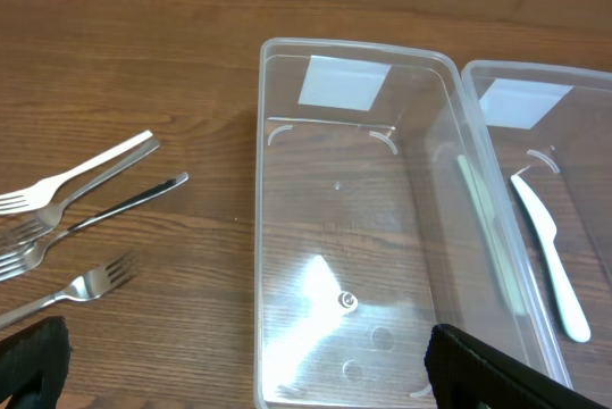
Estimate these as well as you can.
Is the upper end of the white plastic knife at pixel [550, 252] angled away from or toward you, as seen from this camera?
Away.
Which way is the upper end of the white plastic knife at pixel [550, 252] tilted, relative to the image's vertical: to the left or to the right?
Left.
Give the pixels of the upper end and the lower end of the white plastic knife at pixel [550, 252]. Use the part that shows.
[524, 172] and [581, 342]
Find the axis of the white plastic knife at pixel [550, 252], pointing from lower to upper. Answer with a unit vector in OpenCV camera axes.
[0.00, -0.88, 0.48]
